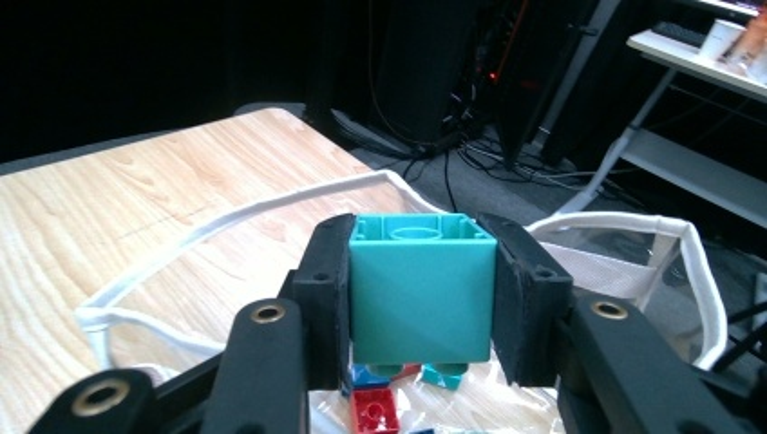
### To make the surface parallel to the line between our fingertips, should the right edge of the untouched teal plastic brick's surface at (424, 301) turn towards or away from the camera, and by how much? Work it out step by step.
Normal (right, down, forward): [0.00, 0.18, -0.98]
Line between the fingertips: [1.00, 0.01, 0.01]
Result: 0 degrees

